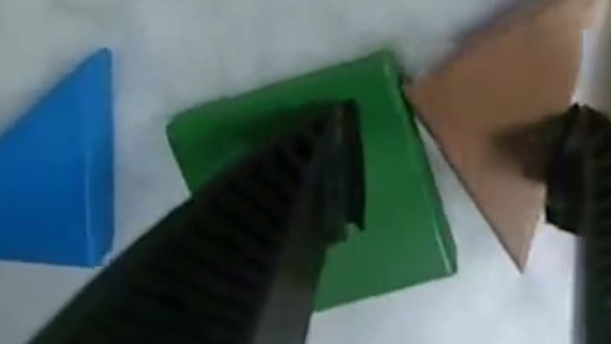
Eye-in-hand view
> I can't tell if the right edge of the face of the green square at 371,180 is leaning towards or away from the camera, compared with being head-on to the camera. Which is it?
towards
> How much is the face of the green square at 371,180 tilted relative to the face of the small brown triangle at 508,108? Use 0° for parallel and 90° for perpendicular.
2 deg
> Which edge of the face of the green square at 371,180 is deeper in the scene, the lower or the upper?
lower
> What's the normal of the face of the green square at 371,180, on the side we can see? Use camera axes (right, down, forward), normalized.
x=-0.22, y=0.38, z=-0.90
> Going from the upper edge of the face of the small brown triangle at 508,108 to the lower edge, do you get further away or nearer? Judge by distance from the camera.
further away
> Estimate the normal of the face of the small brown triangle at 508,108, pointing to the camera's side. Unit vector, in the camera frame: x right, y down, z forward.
x=-0.19, y=0.39, z=-0.90
